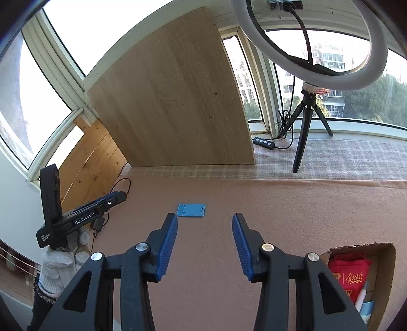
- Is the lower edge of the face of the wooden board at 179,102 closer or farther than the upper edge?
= Farther
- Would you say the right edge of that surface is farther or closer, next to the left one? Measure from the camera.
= Closer
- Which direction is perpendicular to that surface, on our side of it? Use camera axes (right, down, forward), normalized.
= (-0.37, 0.65, -0.66)
